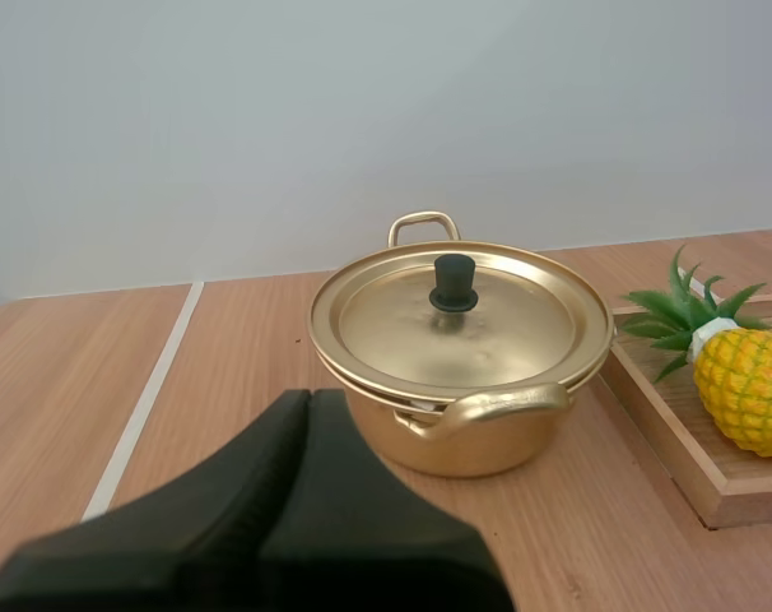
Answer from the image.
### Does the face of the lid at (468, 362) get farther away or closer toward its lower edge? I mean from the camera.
closer

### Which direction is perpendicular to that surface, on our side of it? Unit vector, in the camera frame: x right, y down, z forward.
(-0.08, -0.86, -0.51)

